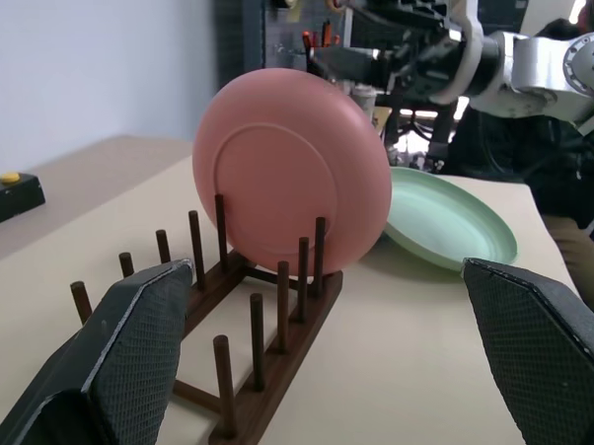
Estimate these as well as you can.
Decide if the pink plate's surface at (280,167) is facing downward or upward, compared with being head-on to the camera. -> down
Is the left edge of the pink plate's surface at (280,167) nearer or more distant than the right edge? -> more distant
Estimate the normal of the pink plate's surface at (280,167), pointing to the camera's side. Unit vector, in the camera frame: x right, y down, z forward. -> [-0.41, 0.43, -0.80]
